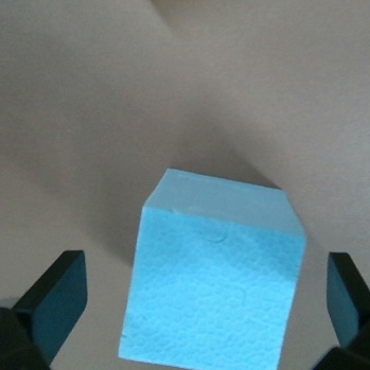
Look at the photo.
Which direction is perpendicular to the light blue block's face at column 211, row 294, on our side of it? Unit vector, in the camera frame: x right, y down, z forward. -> (-0.10, 0.25, -0.96)
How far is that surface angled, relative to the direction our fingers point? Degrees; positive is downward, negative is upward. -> 1
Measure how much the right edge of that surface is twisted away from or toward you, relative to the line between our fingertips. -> away from me by 1°
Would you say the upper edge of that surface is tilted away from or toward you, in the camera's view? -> toward me
